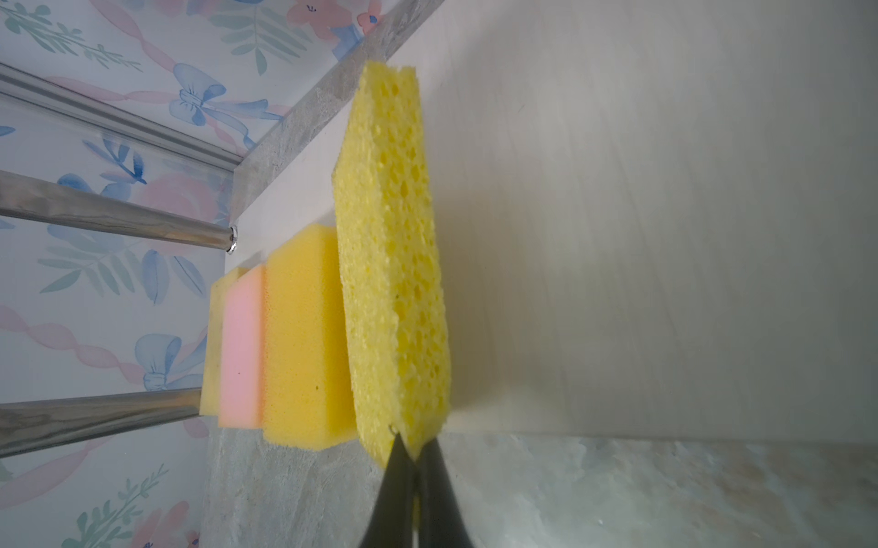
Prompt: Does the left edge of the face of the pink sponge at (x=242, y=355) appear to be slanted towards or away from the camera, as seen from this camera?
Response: away

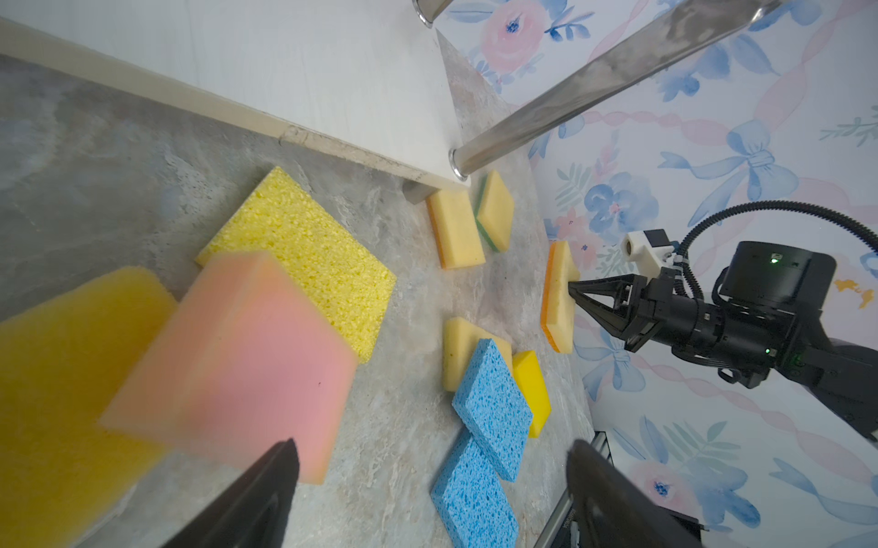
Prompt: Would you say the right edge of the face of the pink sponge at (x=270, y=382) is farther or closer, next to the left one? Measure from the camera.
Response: farther

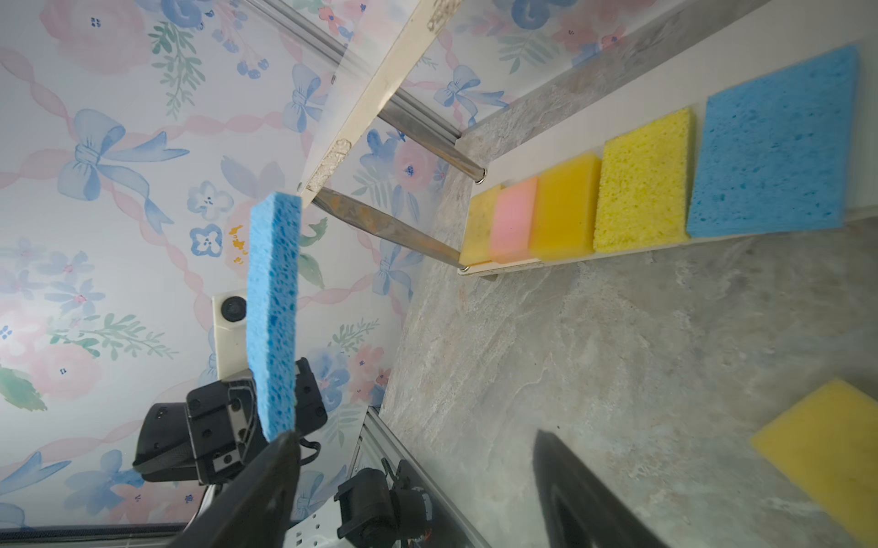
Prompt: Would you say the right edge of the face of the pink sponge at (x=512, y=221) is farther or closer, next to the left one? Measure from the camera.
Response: closer

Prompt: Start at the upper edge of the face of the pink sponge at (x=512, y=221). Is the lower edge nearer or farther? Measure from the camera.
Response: nearer

